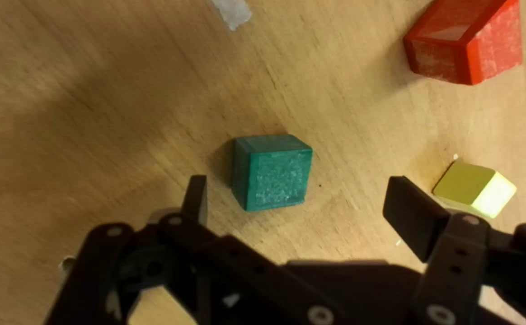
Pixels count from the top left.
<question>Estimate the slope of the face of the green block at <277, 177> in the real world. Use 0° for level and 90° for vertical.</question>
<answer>1 degree</answer>
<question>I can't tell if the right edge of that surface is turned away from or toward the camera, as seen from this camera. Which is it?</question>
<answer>Away</answer>
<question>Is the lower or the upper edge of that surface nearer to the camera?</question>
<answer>Upper</answer>
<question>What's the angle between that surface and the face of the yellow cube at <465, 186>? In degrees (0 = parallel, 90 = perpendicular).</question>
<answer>89 degrees</answer>
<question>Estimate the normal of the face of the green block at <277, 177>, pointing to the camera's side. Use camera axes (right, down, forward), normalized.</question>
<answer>x=0.38, y=0.35, z=-0.86</answer>
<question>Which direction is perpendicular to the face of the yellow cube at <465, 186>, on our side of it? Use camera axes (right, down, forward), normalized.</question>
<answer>x=-0.74, y=-0.46, z=-0.49</answer>
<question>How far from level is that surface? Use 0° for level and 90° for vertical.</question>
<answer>88 degrees</answer>
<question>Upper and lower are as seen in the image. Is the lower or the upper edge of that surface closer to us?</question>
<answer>Lower</answer>
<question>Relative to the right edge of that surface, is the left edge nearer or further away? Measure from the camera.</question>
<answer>Further away</answer>
